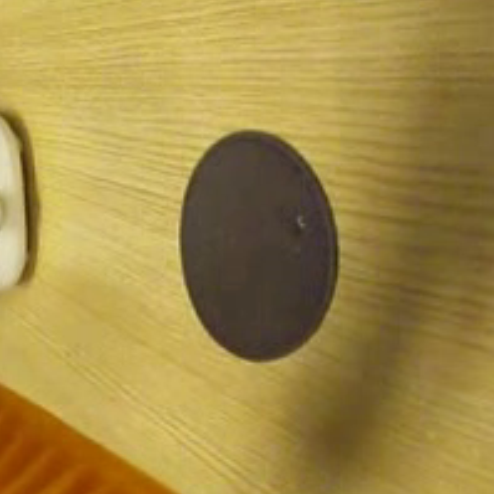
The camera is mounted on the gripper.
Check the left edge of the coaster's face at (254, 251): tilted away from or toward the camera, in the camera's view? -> away from the camera
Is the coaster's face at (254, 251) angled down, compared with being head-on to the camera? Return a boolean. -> true
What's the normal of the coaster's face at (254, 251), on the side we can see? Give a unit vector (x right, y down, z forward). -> (-0.77, 0.16, -0.62)
